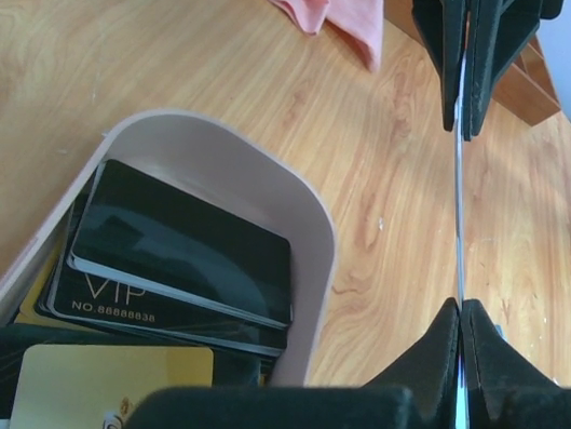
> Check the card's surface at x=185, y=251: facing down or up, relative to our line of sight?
Up
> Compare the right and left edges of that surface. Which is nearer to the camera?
Left
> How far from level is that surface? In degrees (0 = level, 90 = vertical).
12 deg
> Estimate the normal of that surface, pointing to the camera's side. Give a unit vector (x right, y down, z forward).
(0.60, -0.54, -0.59)
